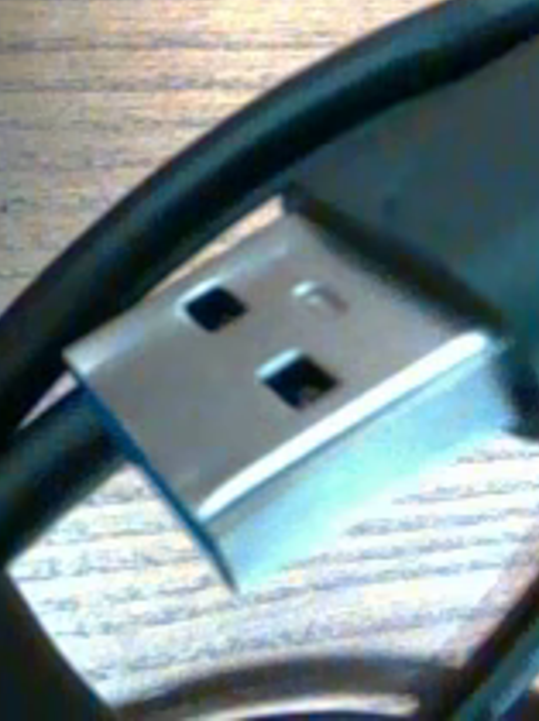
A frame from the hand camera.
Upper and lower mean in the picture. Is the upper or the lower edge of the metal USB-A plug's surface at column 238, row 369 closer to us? The lower edge.
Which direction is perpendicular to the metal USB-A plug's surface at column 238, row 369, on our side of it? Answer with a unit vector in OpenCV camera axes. x=-0.11, y=-0.59, z=-0.80
